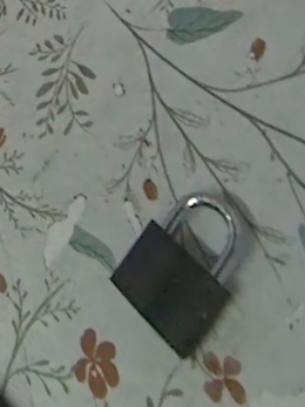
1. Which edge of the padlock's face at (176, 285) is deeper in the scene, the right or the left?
The left edge
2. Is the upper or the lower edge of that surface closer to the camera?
The lower edge
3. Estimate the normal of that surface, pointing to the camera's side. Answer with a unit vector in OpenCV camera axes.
x=-0.42, y=-0.34, z=-0.84
